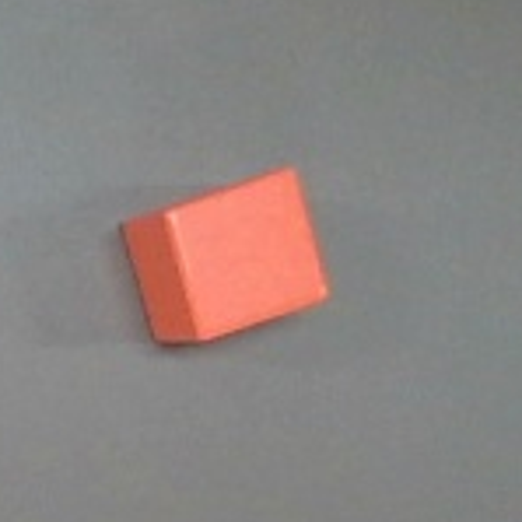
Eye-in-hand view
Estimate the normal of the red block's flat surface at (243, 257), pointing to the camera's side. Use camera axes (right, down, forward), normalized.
[0.41, -0.03, -0.91]
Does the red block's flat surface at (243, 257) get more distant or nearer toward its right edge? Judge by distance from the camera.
More distant
